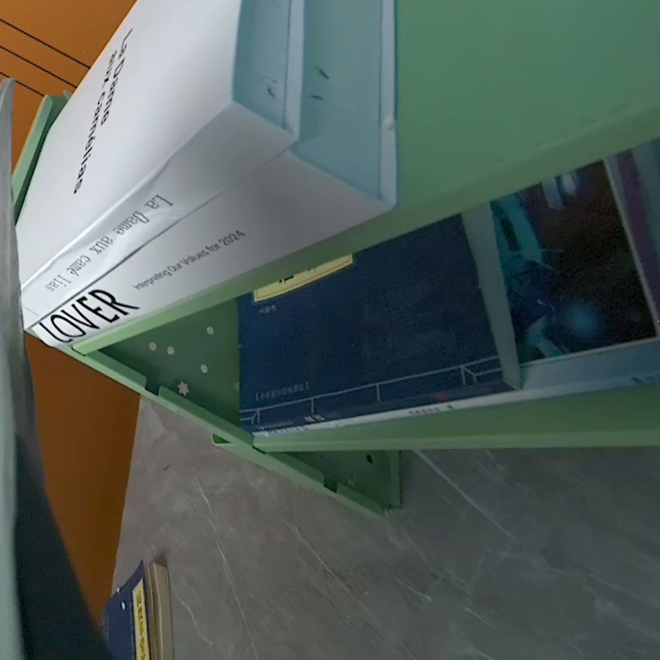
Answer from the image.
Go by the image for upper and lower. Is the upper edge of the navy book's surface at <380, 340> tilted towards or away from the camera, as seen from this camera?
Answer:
Away.
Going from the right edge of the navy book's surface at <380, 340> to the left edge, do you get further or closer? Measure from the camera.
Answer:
Further.
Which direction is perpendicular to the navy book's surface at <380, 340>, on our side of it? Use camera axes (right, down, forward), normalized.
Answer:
(-0.73, -0.29, -0.62)
